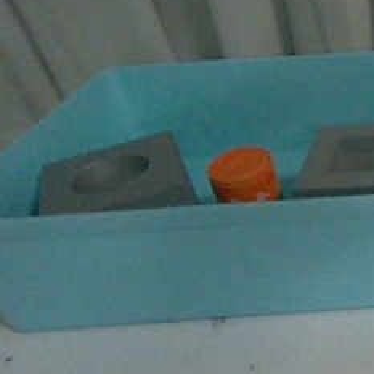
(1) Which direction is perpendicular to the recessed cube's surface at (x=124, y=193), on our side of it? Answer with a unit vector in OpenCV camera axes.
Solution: [-0.30, -0.81, -0.51]
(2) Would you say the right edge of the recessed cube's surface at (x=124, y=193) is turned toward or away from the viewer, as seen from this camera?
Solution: toward the viewer
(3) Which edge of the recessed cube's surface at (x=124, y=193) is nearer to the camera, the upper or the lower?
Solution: the lower edge
